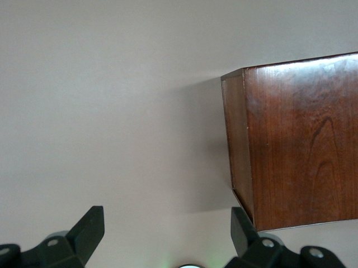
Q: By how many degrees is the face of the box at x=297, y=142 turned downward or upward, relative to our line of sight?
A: down by 13°
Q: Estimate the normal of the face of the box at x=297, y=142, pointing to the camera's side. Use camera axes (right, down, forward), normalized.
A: [0.00, 0.17, -0.99]
